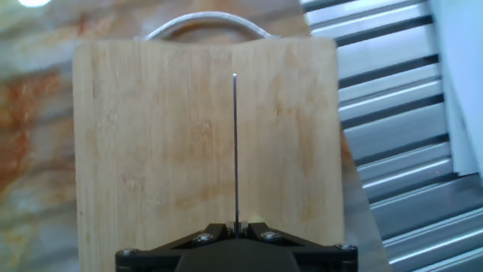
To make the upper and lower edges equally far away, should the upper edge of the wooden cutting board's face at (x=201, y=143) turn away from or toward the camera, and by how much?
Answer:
turn it away from the camera by 2°
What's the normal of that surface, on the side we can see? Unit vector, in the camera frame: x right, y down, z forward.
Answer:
[0.08, 0.01, -1.00]
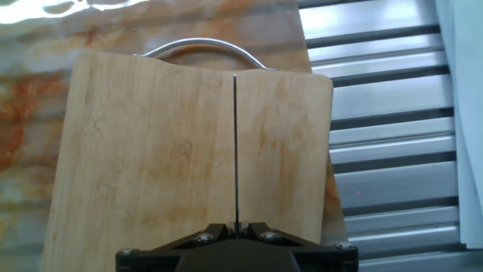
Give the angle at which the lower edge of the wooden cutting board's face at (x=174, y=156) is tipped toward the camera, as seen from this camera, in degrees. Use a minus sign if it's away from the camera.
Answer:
1
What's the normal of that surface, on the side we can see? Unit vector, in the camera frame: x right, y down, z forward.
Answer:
[-0.05, -0.08, -1.00]
